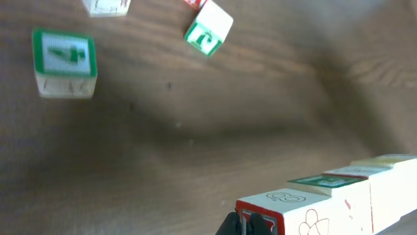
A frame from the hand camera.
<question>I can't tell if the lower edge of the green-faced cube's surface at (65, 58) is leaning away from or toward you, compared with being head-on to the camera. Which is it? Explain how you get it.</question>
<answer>Normal (right, down, forward): [0.47, -0.24, -0.85]
Result: Toward</answer>
